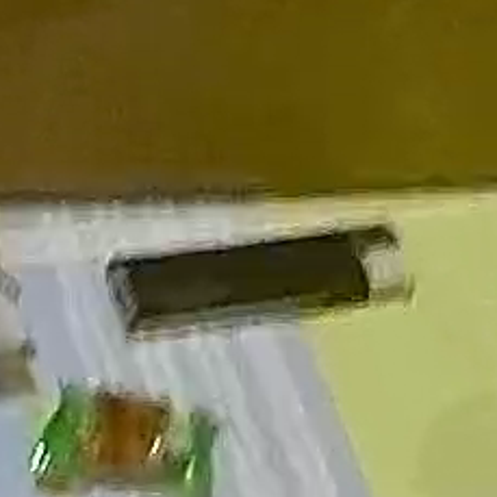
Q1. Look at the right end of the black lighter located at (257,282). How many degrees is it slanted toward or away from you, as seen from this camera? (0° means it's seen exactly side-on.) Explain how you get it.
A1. Ends: right (406,263); left (107,299)
Axis, left to right (right, down, forward): [0.93, -0.10, 0.36]
Result: Away from me by 21 deg.

